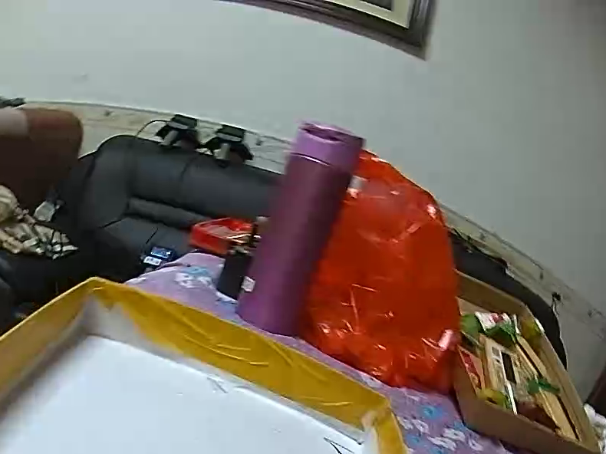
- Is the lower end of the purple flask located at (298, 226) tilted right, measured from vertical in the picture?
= no
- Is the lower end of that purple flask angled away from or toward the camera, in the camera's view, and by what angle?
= 1 deg toward
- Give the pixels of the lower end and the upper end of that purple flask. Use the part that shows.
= (258, 328) and (335, 127)
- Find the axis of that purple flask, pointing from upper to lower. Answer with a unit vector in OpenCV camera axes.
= (-0.38, 0.93, -0.02)
